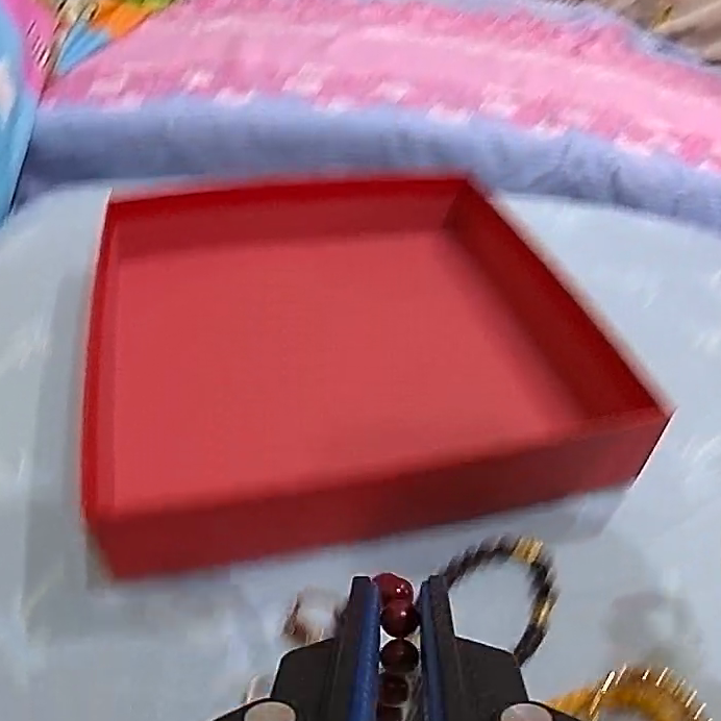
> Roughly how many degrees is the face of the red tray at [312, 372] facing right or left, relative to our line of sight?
2° right
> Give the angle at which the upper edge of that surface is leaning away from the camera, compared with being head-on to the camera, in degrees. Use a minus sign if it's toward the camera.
48
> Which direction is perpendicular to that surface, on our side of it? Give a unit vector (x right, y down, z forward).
x=0.08, y=-0.75, z=-0.66
